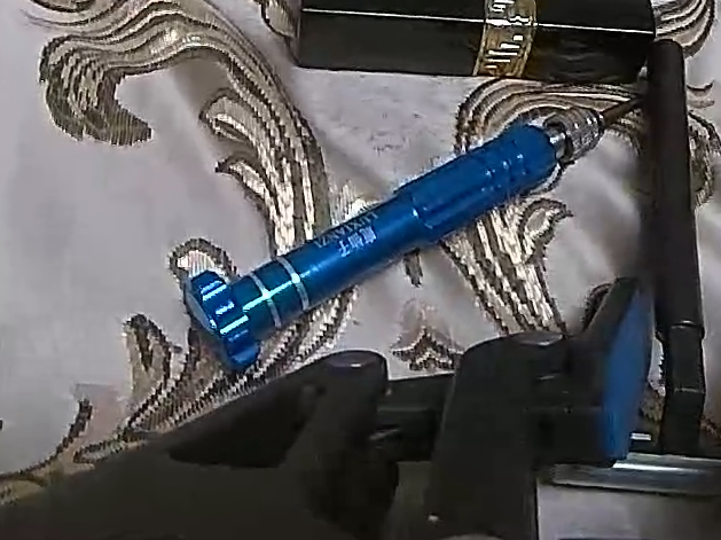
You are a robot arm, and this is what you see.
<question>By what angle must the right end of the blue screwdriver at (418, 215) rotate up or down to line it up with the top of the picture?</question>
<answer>turn it down by 29 deg</answer>
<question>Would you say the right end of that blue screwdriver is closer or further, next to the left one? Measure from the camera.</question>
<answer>further</answer>
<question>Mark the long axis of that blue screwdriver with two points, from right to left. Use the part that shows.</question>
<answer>(638, 94) and (201, 337)</answer>
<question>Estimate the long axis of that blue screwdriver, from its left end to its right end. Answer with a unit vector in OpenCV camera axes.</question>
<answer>[0.81, -0.46, 0.35]</answer>
